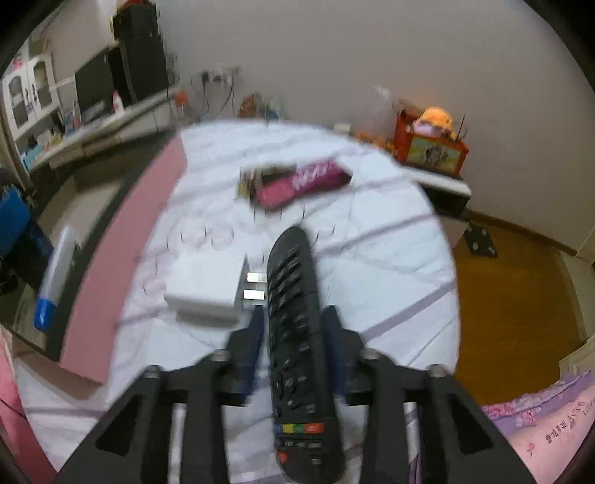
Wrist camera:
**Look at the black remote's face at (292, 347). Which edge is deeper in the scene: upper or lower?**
The upper edge.

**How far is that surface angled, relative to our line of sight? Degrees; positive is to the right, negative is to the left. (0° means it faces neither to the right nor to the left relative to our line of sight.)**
-47

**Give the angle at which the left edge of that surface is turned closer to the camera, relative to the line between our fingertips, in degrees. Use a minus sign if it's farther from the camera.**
-46

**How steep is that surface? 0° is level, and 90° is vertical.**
44°.

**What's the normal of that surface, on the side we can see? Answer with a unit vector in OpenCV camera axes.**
[-0.71, -0.46, -0.54]

